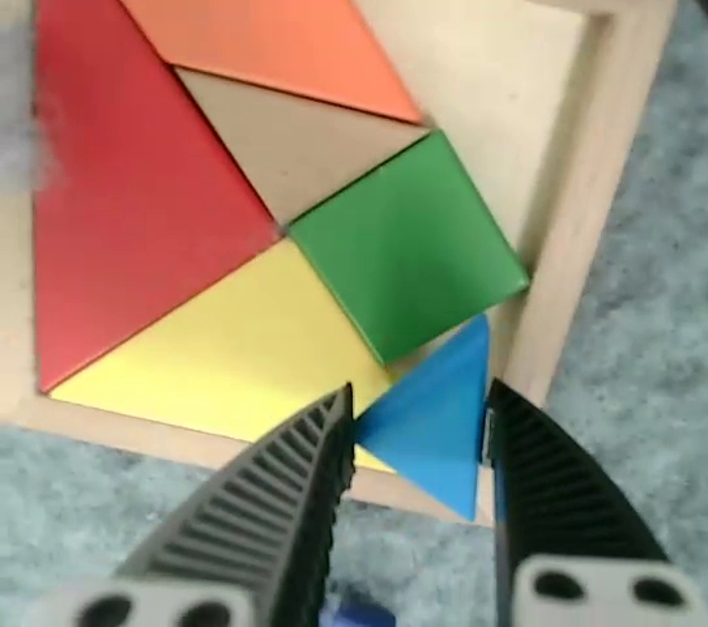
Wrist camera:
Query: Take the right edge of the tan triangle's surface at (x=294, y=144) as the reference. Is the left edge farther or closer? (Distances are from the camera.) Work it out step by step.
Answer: Normal (right, down, forward): (-0.15, 0.36, -0.92)
Result: Farther
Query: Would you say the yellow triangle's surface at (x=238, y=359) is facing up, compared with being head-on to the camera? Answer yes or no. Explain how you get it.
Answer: Normal (right, down, forward): (-0.16, 0.37, -0.91)
Result: No
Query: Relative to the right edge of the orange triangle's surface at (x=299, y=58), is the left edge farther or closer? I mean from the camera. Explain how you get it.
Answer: Normal (right, down, forward): (-0.13, 0.35, -0.93)
Result: Farther
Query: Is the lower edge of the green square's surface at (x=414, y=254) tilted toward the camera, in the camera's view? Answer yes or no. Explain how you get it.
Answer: Normal (right, down, forward): (-0.14, 0.35, -0.92)
Result: No
